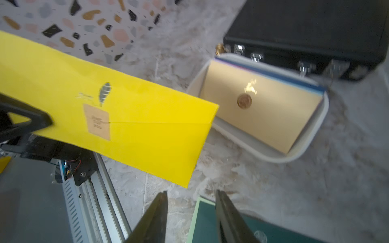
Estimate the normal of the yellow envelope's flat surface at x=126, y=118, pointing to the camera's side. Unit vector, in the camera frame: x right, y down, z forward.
x=-0.14, y=0.40, z=-0.91
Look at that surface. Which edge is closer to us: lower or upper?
upper
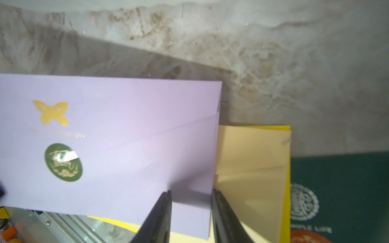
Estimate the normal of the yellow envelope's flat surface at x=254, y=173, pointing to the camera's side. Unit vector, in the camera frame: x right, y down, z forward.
x=-0.29, y=0.16, z=-0.94
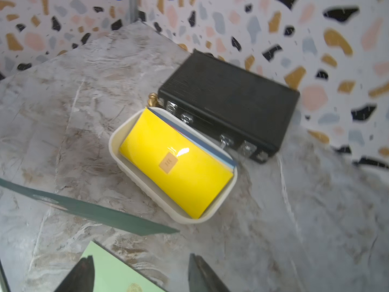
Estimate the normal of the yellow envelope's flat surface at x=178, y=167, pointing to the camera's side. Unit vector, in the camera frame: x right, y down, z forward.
x=-0.11, y=-0.10, z=-0.99
